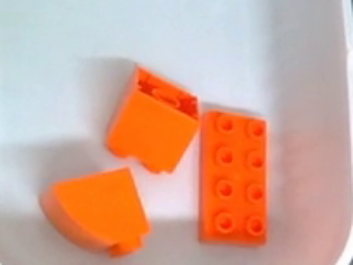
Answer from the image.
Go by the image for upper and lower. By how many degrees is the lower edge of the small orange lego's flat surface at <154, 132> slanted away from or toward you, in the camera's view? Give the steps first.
Normal (right, down, forward): [0.05, 0.39, -0.92]
Result: 23° away.

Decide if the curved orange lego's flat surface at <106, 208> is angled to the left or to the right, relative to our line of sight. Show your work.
Normal (right, down, forward): [0.34, -0.21, -0.92]
Result: Right.

